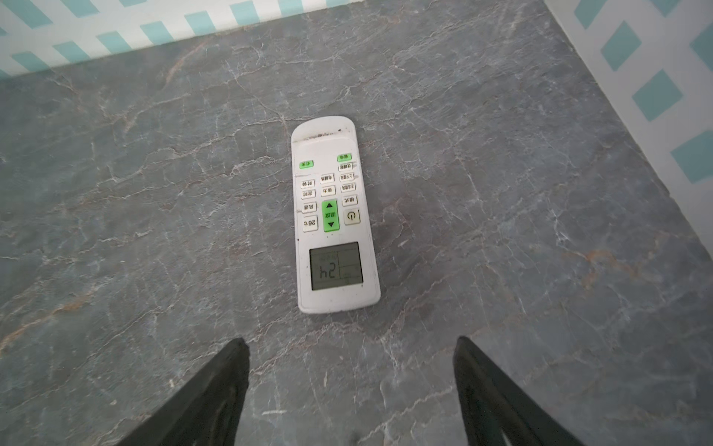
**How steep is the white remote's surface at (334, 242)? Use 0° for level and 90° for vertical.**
1°

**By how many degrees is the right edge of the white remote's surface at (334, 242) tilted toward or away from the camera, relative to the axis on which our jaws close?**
Toward by 7°

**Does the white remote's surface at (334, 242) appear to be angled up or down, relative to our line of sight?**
Up

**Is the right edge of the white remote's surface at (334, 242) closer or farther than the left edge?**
Closer

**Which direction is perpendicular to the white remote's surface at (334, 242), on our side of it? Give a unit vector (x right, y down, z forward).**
x=-0.09, y=-0.32, z=-0.94

